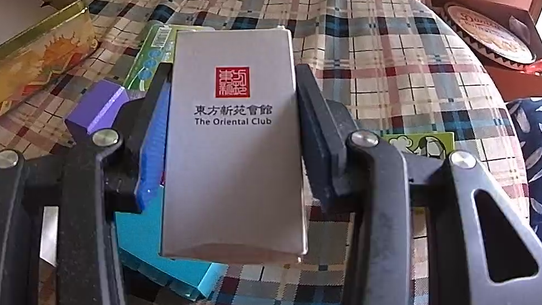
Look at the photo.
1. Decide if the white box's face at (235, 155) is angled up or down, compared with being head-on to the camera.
up
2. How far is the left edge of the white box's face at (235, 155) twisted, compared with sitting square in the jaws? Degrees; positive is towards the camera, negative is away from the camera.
-4
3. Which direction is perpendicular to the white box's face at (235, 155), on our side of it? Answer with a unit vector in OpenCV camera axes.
(0.03, -0.22, -0.98)
